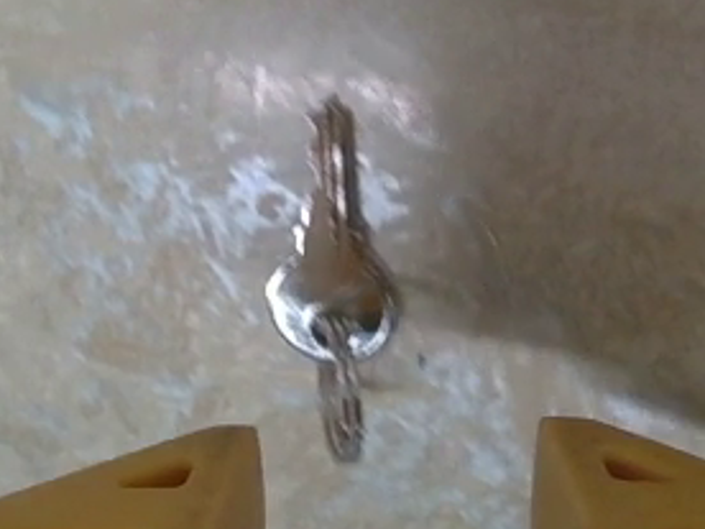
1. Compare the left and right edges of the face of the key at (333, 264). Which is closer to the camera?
The right edge
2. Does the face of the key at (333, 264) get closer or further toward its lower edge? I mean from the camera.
Further
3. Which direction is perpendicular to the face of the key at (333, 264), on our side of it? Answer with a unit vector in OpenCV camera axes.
x=-0.42, y=0.50, z=-0.76
